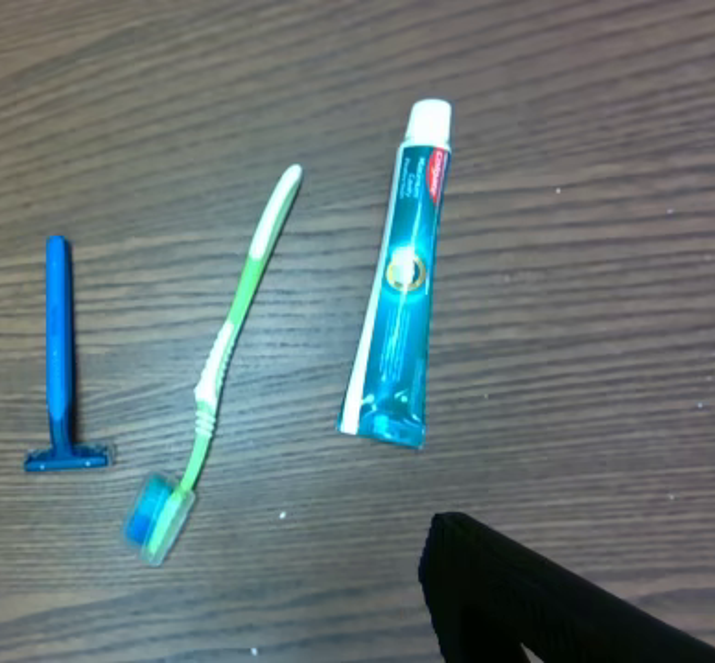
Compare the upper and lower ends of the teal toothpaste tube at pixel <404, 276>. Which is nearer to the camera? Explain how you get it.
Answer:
Ends: lower <378, 440>; upper <430, 100>
Axis, upper to lower (right, down, forward): x=-0.15, y=0.98, z=-0.13
Result: Lower.
